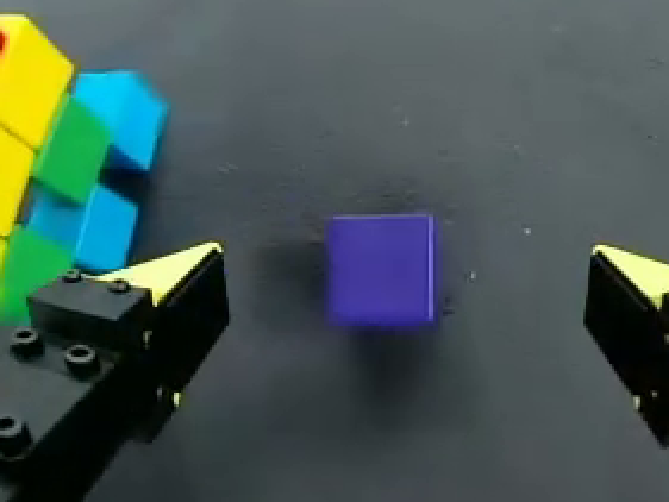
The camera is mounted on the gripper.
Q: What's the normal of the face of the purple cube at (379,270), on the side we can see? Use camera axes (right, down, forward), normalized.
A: (-0.24, -0.20, -0.95)
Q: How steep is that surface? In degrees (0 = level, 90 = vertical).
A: 1°
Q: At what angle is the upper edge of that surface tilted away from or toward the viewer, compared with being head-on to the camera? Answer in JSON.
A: {"direction": "away", "degrees": 9}
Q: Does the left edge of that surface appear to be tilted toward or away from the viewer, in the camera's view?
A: away
